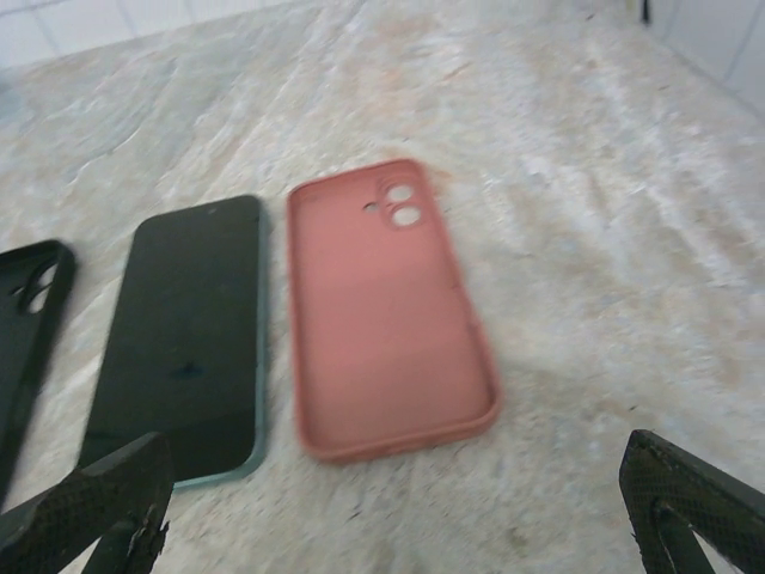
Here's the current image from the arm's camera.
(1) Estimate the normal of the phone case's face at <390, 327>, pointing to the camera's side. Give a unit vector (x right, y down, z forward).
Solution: [-0.14, -0.61, -0.78]
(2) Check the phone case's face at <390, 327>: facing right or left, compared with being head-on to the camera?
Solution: left
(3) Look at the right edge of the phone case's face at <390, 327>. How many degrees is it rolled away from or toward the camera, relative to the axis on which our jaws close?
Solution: 7 degrees toward
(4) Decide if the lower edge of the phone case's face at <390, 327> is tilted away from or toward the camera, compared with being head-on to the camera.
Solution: toward
